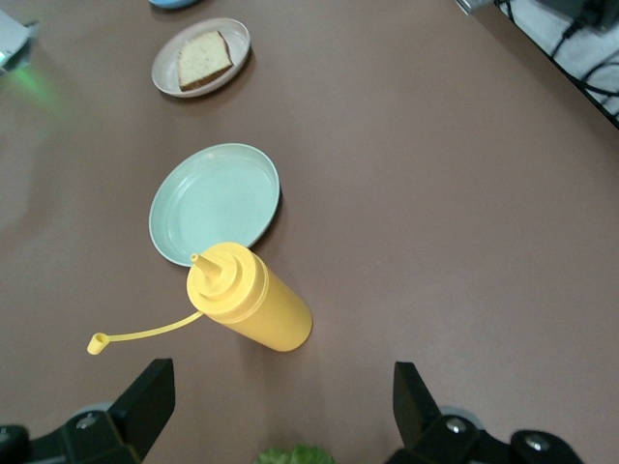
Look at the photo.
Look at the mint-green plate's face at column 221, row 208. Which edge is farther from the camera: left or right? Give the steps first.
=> Normal (right, down, forward): (-0.27, -0.43, -0.86)
Result: the left edge
